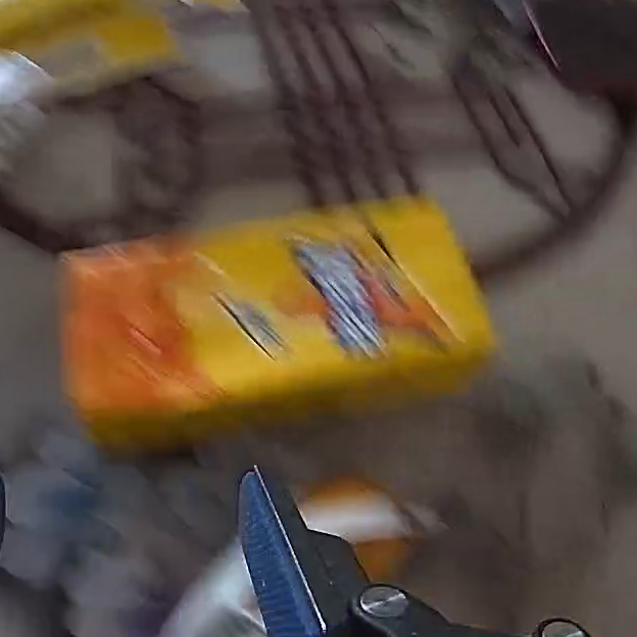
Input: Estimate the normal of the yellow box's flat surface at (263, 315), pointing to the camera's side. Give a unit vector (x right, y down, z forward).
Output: x=0.11, y=-0.43, z=-0.90
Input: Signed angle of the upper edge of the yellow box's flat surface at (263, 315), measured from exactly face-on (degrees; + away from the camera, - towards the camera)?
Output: 25
